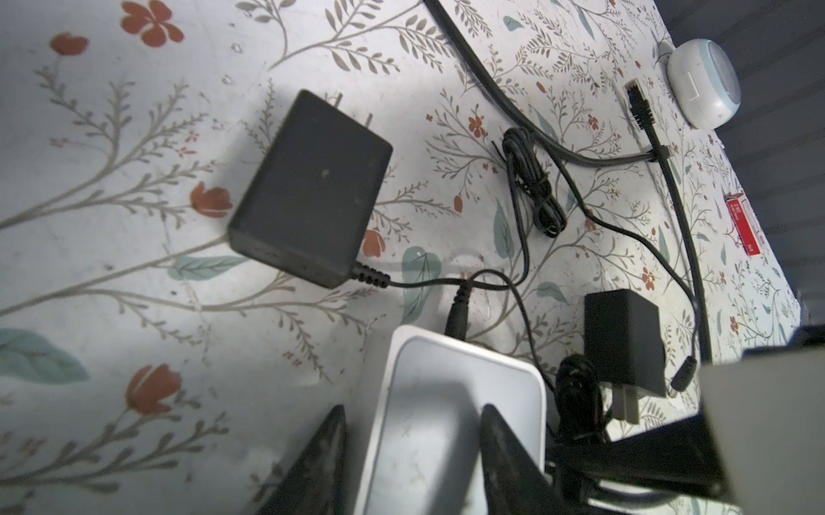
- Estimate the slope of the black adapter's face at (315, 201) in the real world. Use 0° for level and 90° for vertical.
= 1°
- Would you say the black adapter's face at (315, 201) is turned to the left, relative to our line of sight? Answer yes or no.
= No
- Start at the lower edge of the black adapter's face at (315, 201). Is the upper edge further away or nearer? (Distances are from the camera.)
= Further away
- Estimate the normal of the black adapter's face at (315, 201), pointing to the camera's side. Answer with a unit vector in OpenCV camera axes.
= [0.46, -0.23, -0.86]
